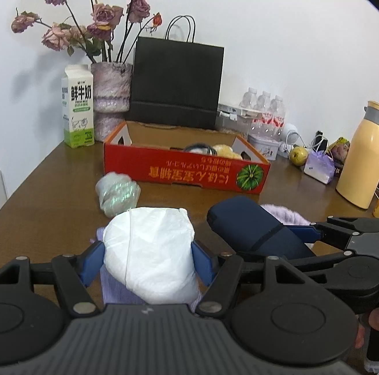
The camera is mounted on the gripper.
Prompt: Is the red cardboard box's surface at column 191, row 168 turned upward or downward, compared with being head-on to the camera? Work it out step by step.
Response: Normal (right, down, forward): (0.09, 0.51, -0.86)
Result: Down.

